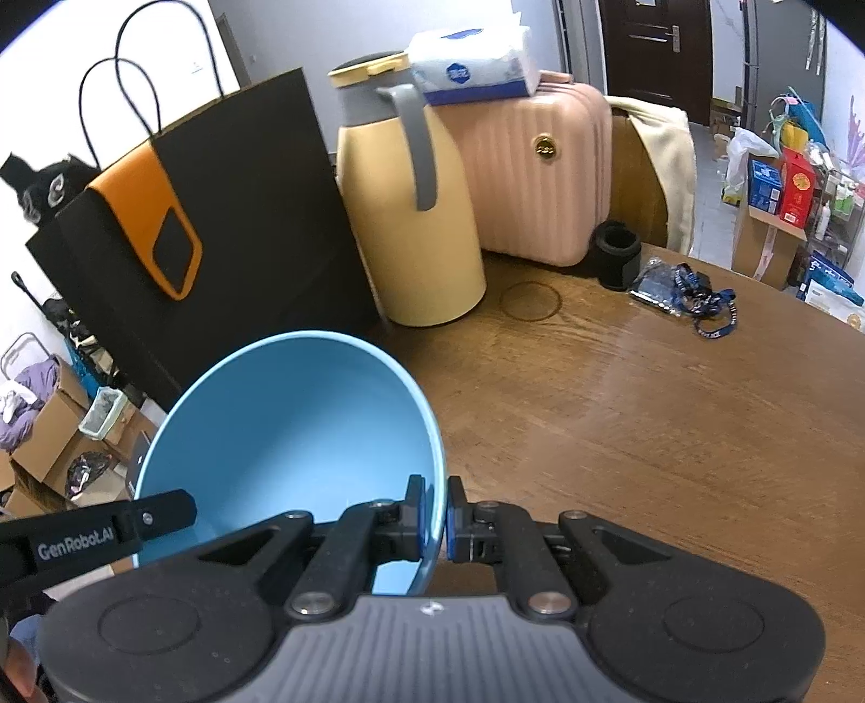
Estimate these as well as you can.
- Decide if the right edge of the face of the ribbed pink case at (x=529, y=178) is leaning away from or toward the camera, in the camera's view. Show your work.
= Normal (right, down, forward): (-0.54, 0.67, -0.51)
Result: toward the camera
